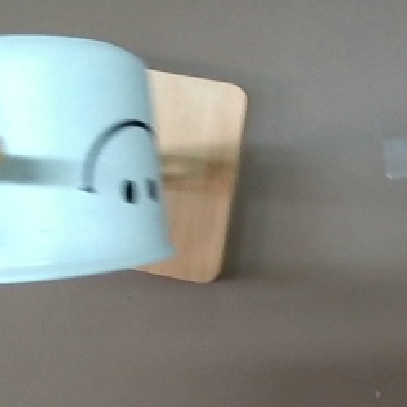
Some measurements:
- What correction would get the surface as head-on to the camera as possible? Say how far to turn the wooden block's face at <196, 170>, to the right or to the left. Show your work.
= Normal (right, down, forward): (-0.29, 0.04, -0.96)
Result: Turn it 17° to the right
